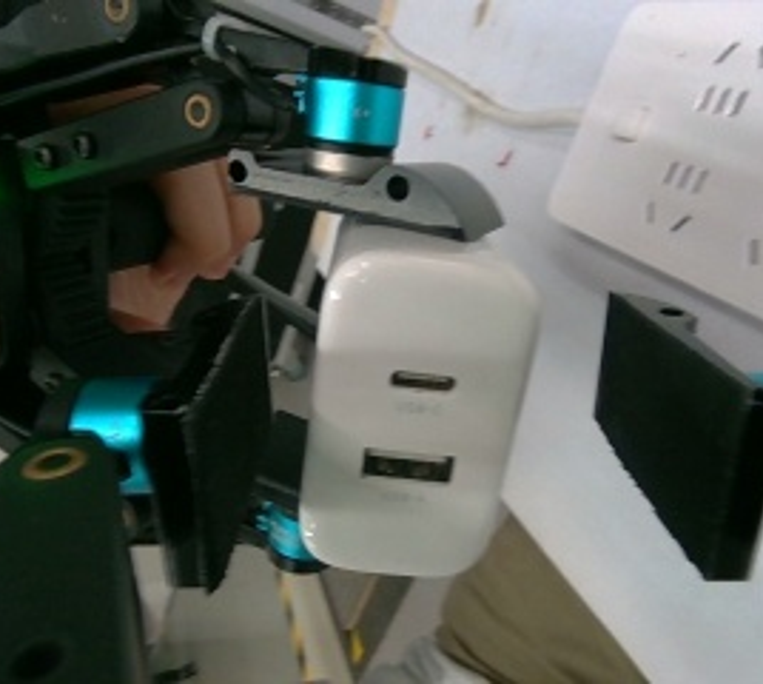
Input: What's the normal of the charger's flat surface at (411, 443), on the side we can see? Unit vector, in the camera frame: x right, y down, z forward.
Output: (-0.12, 0.29, -0.95)
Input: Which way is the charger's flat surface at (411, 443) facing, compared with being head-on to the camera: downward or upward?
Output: Down.
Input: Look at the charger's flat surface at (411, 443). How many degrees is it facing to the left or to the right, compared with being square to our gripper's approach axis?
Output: Left by 8°.
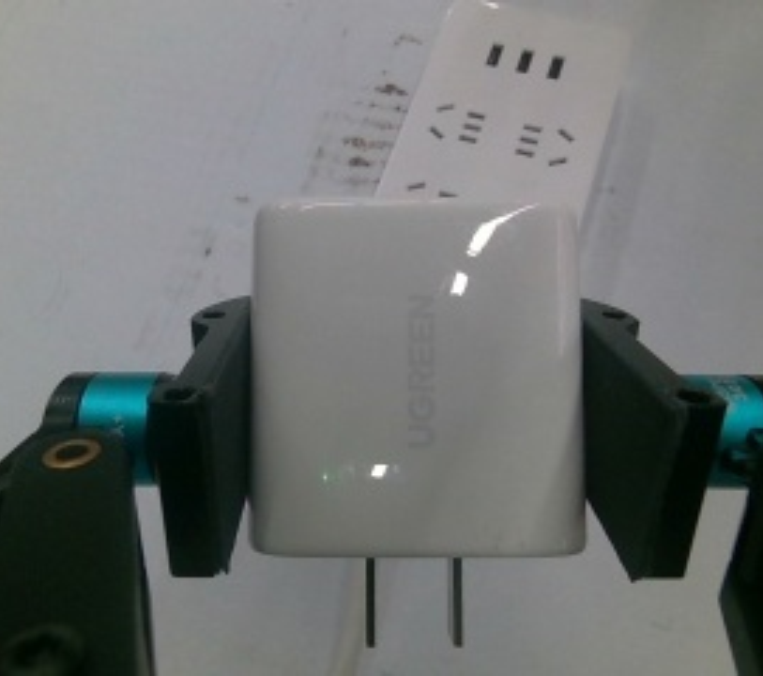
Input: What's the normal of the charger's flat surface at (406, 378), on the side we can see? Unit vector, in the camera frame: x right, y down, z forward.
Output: (0.00, -0.11, -0.99)
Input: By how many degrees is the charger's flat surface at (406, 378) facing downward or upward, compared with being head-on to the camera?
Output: Up by 2°.
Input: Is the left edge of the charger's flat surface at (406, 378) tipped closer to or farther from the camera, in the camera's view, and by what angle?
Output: Closer by 2°.
